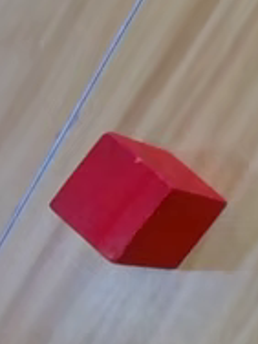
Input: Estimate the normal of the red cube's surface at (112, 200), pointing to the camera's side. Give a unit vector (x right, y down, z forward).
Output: (-0.59, -0.14, -0.80)
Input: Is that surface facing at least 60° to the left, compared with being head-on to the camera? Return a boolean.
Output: false
